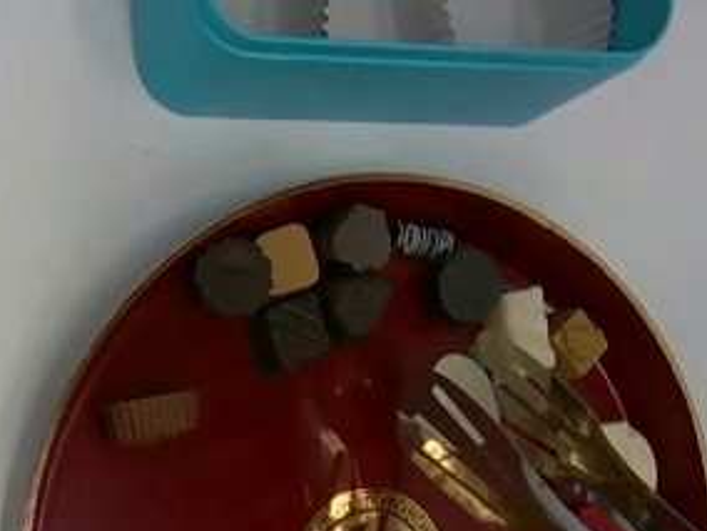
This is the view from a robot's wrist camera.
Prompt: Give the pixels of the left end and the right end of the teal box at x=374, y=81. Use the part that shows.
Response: x=129, y=73 and x=650, y=91

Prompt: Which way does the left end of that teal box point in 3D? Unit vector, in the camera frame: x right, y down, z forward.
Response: x=-0.87, y=-0.03, z=-0.49

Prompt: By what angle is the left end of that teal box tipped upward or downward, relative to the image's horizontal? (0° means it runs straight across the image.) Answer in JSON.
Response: {"direction": "up", "degrees": 2}

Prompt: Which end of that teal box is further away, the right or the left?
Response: Right.

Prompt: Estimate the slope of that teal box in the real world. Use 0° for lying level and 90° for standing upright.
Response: 1 deg.

